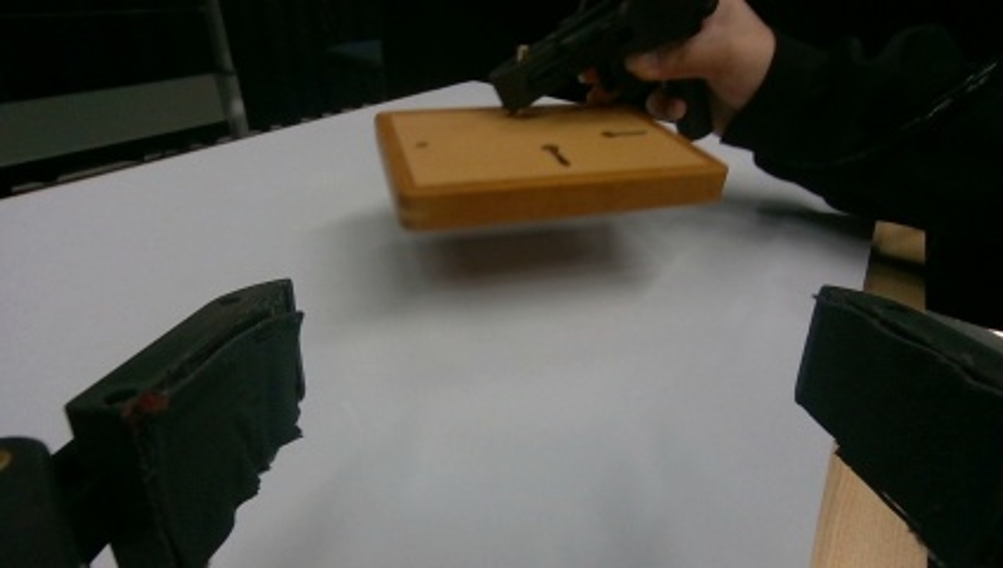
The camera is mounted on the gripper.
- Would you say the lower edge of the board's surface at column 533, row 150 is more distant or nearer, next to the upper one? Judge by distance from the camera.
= Nearer.
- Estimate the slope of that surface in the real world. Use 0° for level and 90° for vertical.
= 2°.
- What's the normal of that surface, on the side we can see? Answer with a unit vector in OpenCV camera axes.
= (0.03, -0.81, -0.59)
